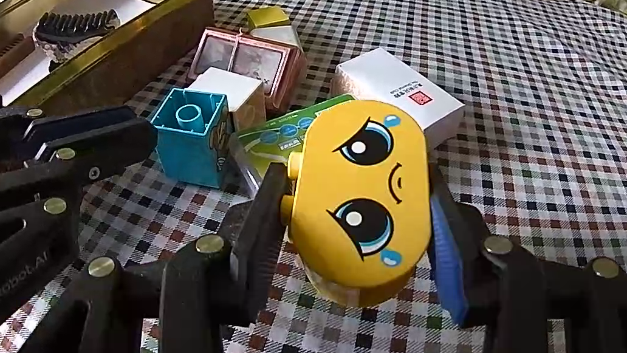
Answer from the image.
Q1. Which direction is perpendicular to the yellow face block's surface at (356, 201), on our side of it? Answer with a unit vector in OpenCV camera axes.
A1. x=-0.09, y=-0.48, z=-0.87

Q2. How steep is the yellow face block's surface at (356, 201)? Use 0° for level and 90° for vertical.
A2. 12 deg.

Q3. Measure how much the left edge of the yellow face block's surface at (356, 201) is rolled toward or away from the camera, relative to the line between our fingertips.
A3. Away from the camera by 1 deg.

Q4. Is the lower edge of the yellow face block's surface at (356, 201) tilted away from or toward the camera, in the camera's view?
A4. Toward the camera.

